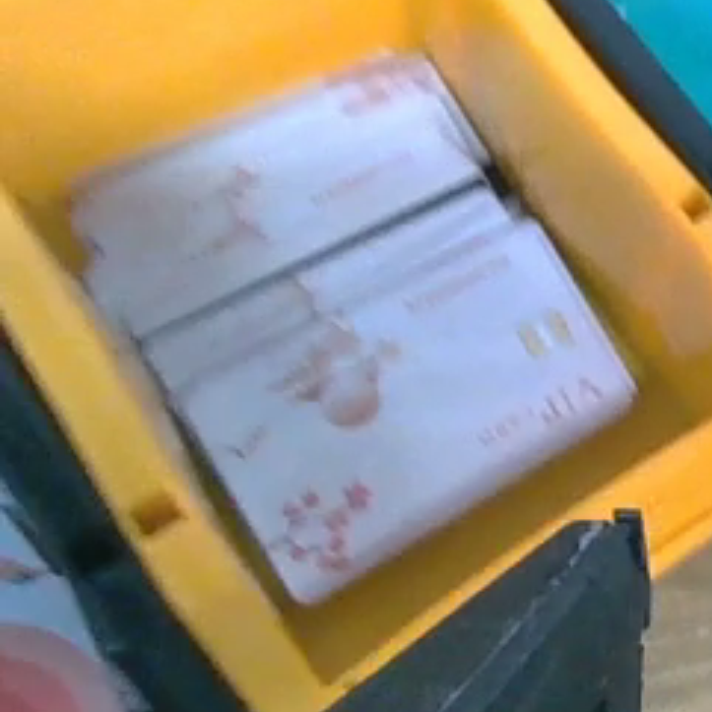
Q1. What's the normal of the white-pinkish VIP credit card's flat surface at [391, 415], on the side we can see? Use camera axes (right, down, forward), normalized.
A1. x=0.00, y=-0.19, z=-0.98

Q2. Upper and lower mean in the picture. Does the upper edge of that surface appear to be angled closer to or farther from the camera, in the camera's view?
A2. farther from the camera

